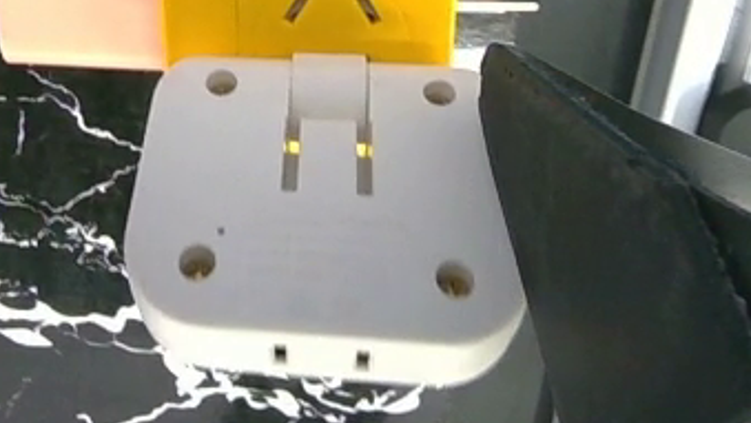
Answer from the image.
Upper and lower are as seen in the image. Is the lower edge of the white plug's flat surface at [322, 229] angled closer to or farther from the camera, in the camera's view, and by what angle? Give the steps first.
Normal (right, down, forward): x=0.08, y=-0.53, z=-0.84
Result: 31° closer

